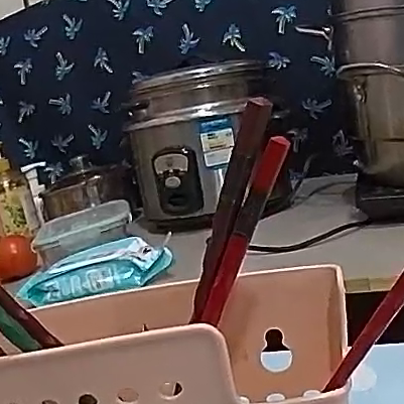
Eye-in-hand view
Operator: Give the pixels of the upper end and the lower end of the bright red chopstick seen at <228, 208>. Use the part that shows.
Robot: <264, 97> and <195, 321>
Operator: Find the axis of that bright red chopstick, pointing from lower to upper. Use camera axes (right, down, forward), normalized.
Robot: x=0.23, y=-0.90, z=-0.37
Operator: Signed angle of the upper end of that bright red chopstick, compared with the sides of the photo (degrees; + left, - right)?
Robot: -17
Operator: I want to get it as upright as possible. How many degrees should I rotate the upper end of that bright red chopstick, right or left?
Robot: Turn it 24° left
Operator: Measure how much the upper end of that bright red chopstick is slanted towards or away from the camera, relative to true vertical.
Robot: 13° towards
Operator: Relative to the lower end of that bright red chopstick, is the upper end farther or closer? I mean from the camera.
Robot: Closer
